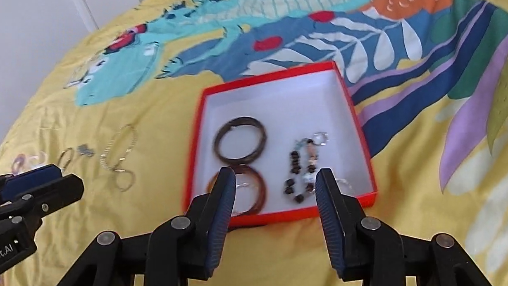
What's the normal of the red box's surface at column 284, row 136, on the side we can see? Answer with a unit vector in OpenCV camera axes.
[-0.28, -0.57, -0.77]

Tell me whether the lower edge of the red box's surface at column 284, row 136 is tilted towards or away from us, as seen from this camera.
towards

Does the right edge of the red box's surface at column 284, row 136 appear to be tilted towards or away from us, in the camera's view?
towards

